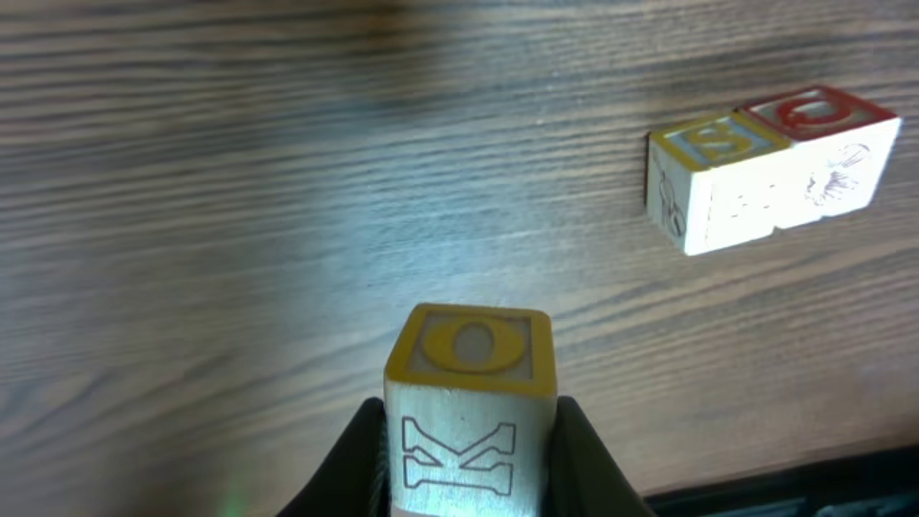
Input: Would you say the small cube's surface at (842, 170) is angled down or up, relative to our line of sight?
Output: down
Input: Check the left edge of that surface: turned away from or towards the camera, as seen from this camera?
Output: towards the camera
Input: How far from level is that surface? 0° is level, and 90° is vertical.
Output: 2°
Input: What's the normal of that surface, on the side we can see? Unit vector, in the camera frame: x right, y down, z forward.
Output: [0.16, 0.60, -0.79]
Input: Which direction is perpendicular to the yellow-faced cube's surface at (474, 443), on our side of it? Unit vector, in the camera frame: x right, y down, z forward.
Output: [-0.08, 0.27, -0.96]
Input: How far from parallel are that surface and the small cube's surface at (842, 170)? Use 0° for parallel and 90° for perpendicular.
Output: 25°
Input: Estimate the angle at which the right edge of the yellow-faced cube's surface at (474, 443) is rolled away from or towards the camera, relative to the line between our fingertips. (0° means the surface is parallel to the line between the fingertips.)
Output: towards the camera by 5°
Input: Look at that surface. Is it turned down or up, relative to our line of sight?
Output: down
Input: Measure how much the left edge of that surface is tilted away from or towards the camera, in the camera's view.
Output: away from the camera by 4°
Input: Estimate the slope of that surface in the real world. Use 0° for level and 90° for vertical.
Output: 25°
